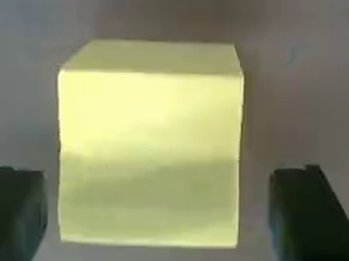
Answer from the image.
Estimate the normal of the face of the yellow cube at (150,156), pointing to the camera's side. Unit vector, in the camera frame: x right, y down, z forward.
[-0.04, 0.31, -0.95]

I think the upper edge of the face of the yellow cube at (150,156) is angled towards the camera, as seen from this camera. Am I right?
yep

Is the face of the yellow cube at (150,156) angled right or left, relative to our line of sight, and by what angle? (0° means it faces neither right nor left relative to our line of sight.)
5° left

